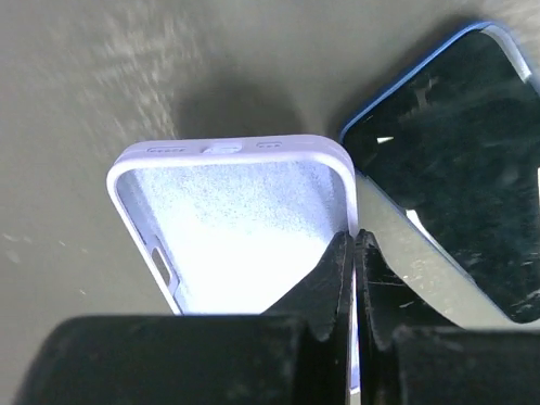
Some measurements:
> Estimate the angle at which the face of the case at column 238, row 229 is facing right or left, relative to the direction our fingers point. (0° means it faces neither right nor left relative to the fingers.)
Right by 3°
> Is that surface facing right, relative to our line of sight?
Nope
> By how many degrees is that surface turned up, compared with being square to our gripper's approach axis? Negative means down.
13
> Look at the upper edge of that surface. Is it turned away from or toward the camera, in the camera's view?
Toward
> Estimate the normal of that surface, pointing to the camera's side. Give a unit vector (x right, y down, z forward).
x=-0.11, y=0.63, z=-0.77
